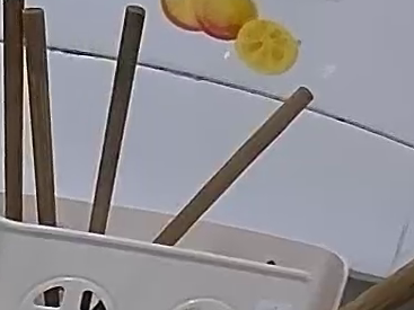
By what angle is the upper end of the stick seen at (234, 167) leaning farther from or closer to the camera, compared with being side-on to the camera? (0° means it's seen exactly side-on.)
2° closer
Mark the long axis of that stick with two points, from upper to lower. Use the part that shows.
(308, 89) and (159, 246)
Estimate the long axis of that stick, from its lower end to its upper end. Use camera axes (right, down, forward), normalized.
(0.67, -0.74, -0.04)
